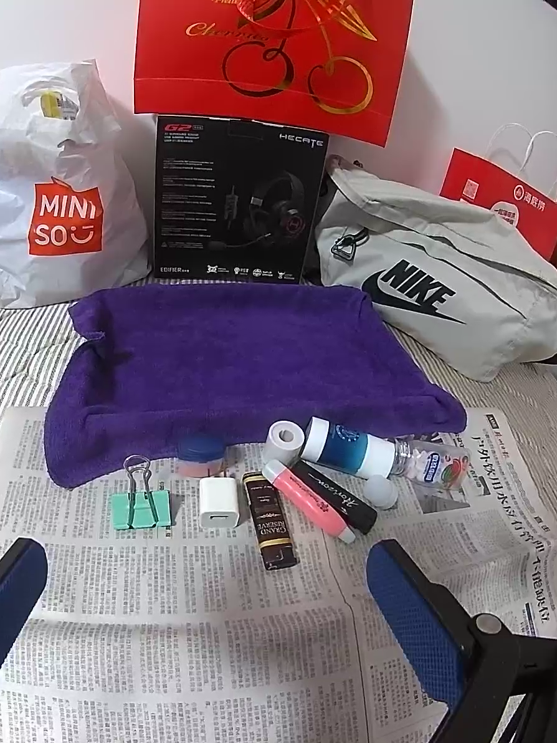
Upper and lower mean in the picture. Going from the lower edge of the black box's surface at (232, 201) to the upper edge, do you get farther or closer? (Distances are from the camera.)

Closer.

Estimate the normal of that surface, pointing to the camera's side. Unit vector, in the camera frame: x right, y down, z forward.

[0.16, 0.66, -0.73]

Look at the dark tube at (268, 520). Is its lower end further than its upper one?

Nope.

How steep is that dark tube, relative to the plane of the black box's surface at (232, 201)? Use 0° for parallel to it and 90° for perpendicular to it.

82°.

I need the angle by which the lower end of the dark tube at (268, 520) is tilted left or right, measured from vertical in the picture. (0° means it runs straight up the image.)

16° right.

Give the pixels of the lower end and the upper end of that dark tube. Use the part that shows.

(282, 569) and (254, 470)

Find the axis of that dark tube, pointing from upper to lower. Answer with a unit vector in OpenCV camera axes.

[0.29, 0.63, -0.72]

